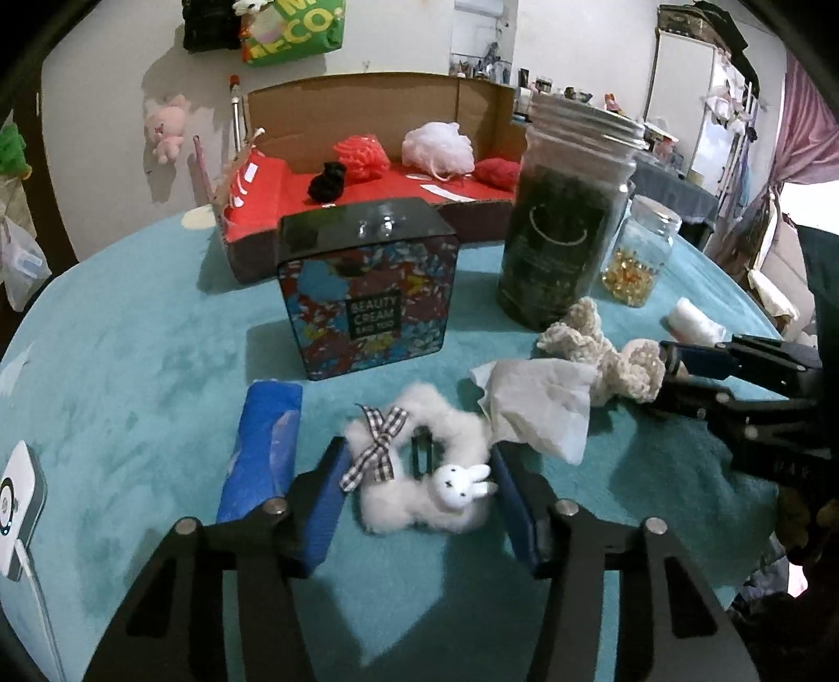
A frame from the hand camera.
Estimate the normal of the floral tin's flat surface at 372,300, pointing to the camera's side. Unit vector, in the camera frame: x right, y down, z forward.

[0.34, 0.69, -0.64]

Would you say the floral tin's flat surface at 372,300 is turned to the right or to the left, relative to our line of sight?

to the right

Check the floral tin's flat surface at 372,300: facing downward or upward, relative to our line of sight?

downward

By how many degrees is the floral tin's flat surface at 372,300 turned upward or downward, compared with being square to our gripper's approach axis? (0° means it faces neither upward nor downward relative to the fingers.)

downward by 36°

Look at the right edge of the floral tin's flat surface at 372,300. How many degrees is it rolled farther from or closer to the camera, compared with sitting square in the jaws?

farther from the camera by 20°

